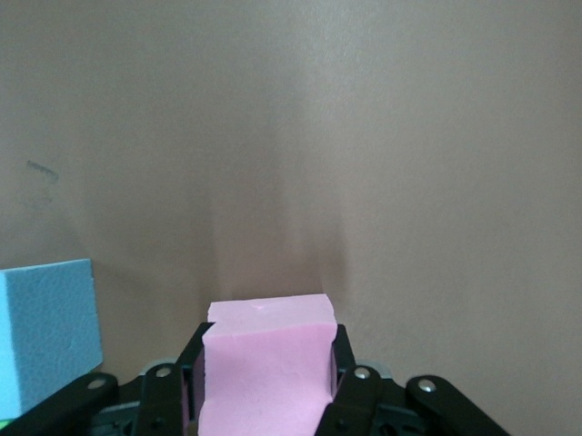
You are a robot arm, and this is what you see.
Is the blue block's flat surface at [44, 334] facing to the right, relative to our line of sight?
Yes.
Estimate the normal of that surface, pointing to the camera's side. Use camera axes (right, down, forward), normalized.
[0.99, -0.14, -0.02]
